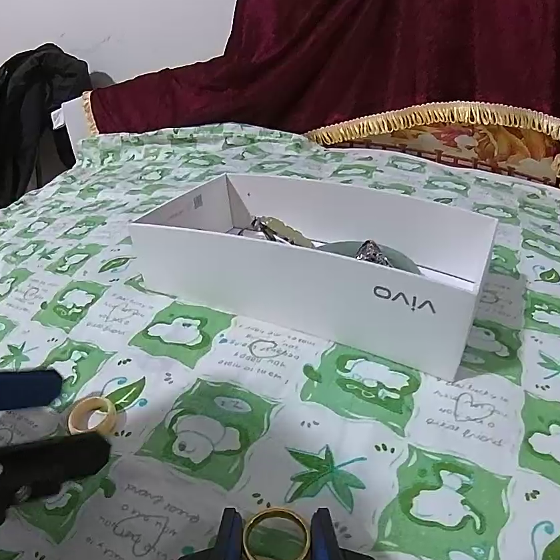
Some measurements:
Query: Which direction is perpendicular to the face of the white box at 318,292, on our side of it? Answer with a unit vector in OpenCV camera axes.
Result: (-0.53, 0.44, -0.73)
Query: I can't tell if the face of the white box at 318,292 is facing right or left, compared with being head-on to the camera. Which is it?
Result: Left.
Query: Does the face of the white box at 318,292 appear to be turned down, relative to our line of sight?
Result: Yes.
